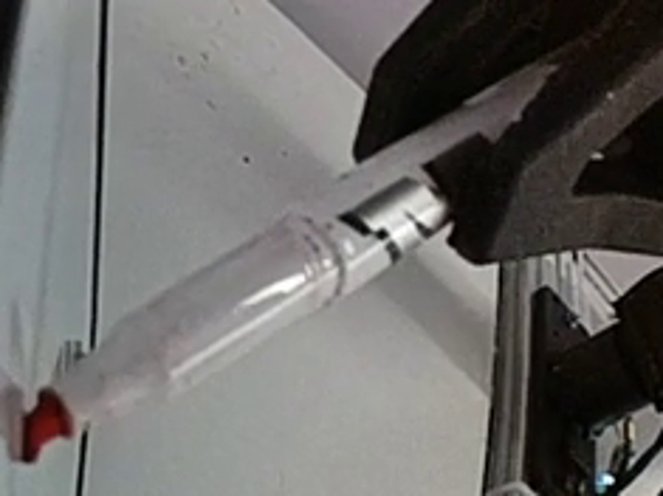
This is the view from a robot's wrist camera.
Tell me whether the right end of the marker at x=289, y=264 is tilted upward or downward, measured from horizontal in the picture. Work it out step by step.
Ends: right x=553, y=68; left x=20, y=451
Result: Up.
